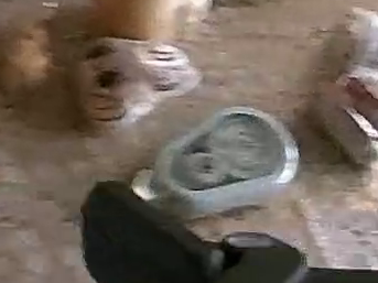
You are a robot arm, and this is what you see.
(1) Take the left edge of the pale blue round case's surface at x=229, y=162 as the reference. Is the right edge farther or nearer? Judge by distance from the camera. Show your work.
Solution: Normal (right, down, forward): [0.31, -0.62, -0.72]
Result: farther
